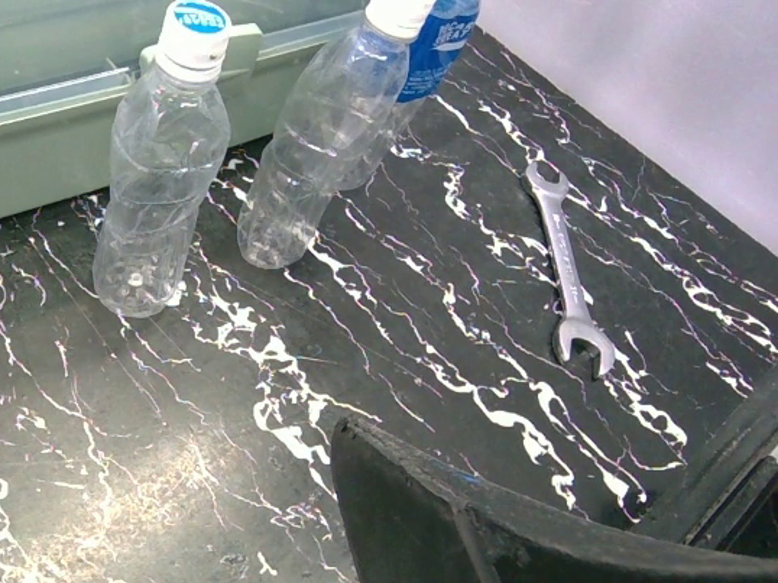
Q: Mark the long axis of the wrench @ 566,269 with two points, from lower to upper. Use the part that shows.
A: 589,380 and 542,159
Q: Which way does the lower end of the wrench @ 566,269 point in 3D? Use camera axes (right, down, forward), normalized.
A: [0.03, 0.79, -0.61]
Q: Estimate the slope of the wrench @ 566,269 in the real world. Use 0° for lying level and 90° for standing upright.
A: 1 degree
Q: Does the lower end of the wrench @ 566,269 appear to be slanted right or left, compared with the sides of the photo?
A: right
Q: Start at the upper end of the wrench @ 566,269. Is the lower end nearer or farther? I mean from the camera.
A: nearer
